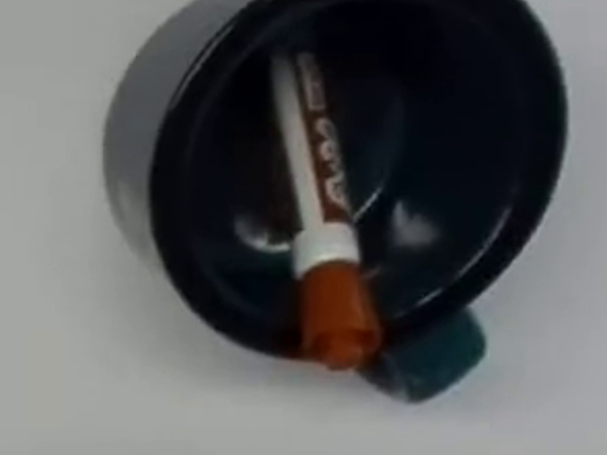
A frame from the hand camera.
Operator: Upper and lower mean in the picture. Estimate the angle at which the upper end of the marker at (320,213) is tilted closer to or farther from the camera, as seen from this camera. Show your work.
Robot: Ends: upper (297,47); lower (342,372)
Axis, lower to upper (right, down, forward): (-0.15, -0.82, 0.55)
Result: Farther by 34°
